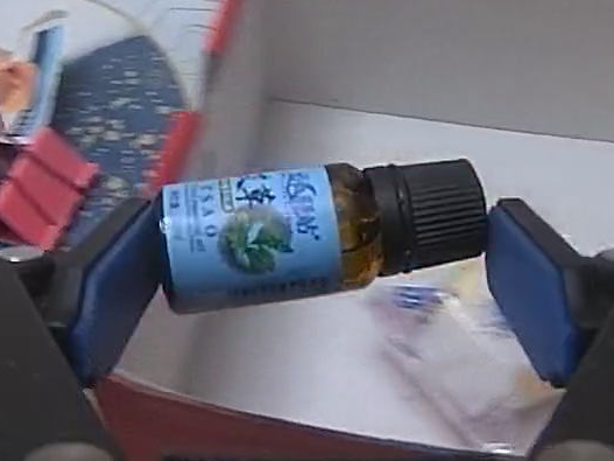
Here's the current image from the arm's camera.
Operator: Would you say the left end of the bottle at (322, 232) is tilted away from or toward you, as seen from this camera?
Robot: toward
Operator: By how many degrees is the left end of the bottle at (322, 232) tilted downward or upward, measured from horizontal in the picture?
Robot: 10 deg down
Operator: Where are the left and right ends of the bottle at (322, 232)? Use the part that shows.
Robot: (159, 257) and (485, 201)
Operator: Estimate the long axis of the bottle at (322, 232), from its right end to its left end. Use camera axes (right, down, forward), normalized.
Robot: x=-0.98, y=0.17, z=-0.13
